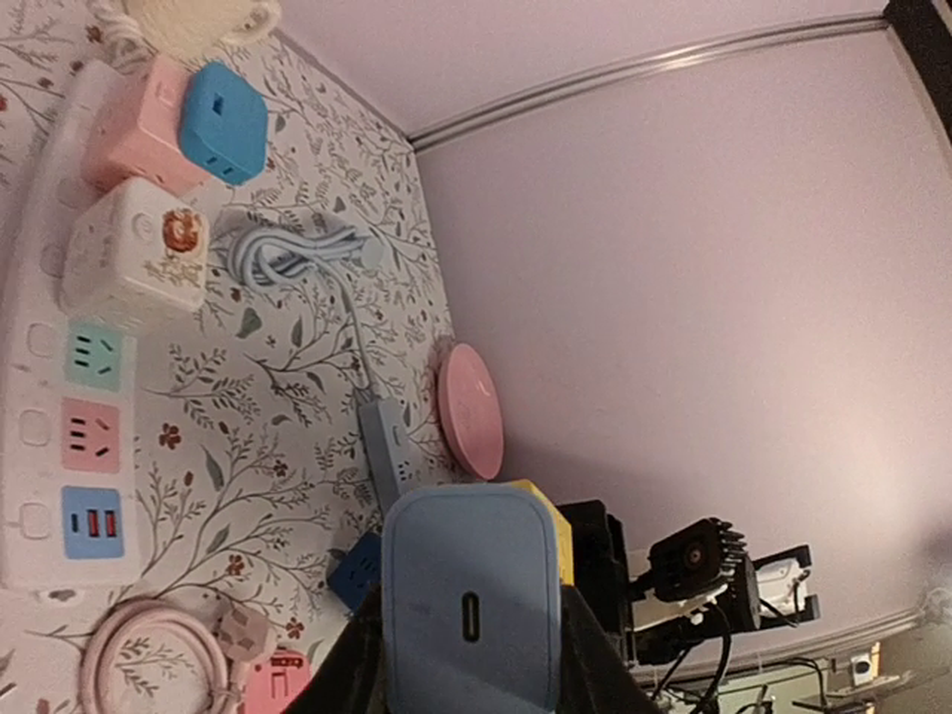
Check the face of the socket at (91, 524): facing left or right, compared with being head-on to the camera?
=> Right.
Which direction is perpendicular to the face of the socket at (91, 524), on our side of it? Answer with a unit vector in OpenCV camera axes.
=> [0.92, -0.24, -0.30]
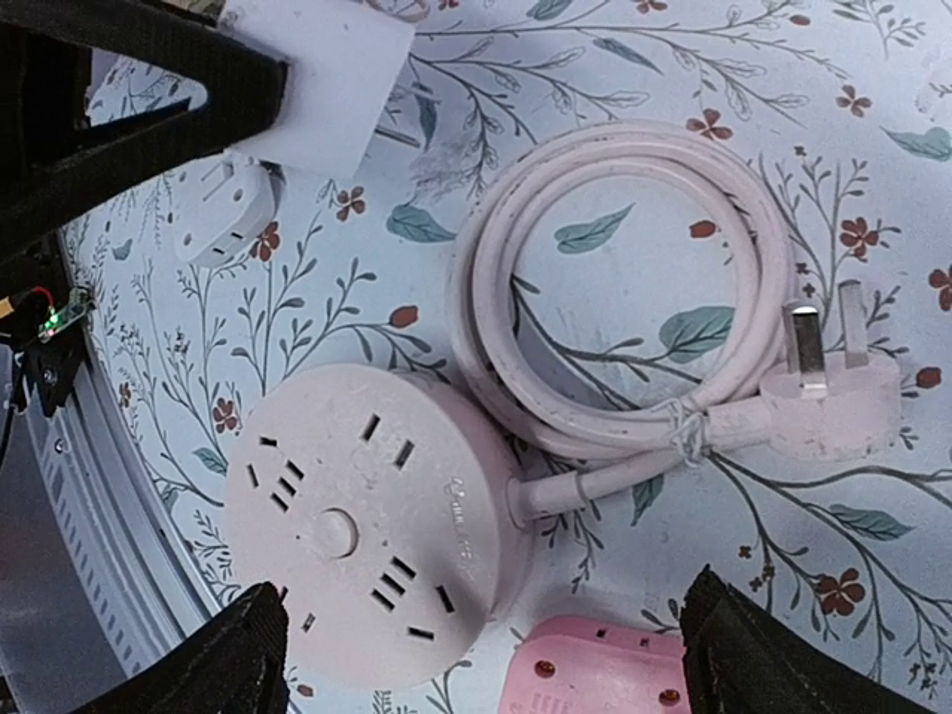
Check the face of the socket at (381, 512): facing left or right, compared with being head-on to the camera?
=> Left.
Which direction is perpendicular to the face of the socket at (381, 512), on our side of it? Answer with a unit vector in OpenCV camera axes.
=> [-0.36, -0.13, -0.92]
